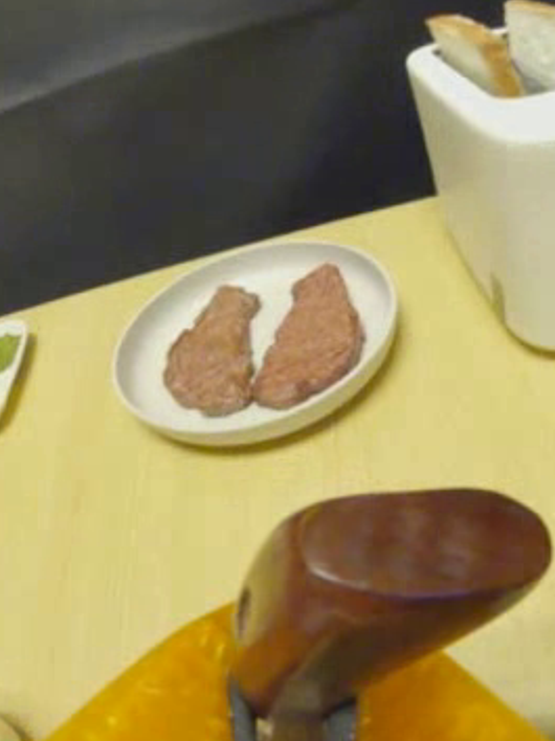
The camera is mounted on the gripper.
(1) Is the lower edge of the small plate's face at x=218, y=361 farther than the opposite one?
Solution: No
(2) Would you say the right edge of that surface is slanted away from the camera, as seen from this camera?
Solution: No
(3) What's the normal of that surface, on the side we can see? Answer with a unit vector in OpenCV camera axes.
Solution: x=-0.33, y=-0.68, z=-0.65
